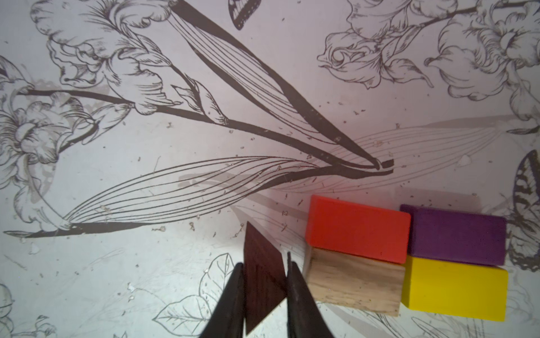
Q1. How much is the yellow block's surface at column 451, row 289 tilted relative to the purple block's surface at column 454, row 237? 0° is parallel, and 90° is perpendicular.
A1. 1 degree

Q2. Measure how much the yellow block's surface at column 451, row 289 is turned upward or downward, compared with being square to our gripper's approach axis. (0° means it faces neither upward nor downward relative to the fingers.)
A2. up by 28 degrees

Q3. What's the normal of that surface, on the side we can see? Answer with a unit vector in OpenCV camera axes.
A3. [0.03, -0.01, -1.00]

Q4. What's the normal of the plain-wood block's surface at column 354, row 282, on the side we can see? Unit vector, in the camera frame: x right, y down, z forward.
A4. [0.03, -0.01, -1.00]

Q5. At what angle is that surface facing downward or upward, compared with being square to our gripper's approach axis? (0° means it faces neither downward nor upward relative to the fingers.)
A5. up by 28 degrees

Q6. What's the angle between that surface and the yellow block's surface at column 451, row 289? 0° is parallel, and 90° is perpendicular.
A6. 0 degrees

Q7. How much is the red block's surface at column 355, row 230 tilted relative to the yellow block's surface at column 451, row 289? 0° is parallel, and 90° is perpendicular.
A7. 1 degree

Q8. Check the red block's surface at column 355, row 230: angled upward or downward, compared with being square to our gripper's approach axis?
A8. up

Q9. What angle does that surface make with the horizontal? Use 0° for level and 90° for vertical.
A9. 1 degree

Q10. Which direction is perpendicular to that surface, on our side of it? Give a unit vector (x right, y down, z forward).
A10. [0.02, -0.02, -1.00]

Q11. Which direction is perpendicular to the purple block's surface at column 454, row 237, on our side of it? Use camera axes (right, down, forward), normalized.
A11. [0.04, -0.02, -1.00]

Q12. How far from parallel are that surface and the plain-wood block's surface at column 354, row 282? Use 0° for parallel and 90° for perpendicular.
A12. 1 degree

